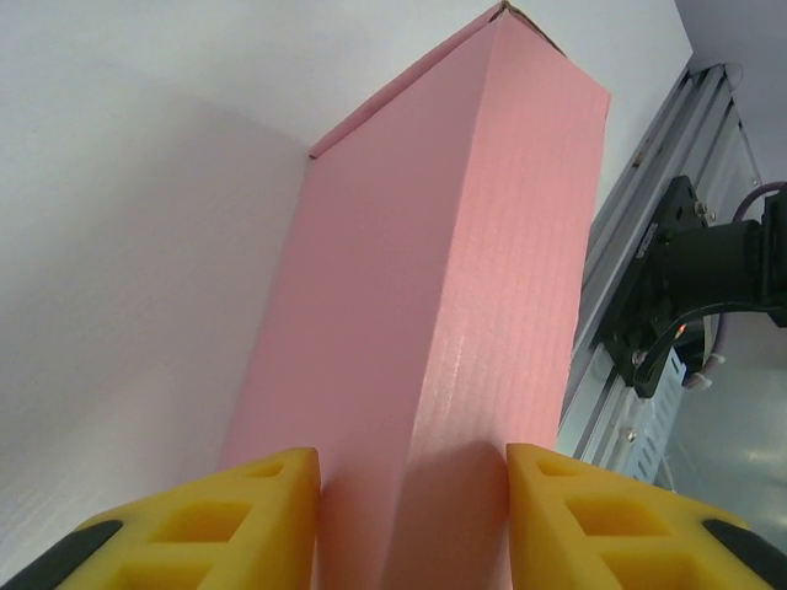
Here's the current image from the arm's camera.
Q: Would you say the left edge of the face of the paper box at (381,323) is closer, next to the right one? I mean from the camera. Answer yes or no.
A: no
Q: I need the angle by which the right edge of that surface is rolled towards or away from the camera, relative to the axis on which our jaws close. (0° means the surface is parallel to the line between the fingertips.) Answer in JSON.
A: {"direction": "towards", "degrees": 53}
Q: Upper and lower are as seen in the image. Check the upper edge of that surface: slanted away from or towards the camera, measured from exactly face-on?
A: away
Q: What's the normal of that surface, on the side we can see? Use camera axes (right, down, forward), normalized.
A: (-0.81, -0.33, -0.49)
